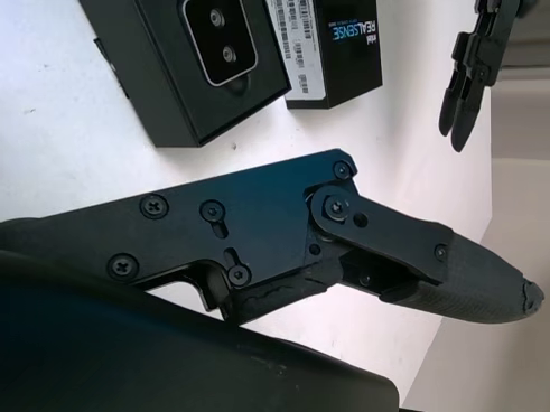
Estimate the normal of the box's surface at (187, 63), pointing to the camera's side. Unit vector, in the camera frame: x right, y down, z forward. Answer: x=0.72, y=0.12, z=-0.68
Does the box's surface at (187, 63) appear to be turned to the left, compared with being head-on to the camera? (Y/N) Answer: N
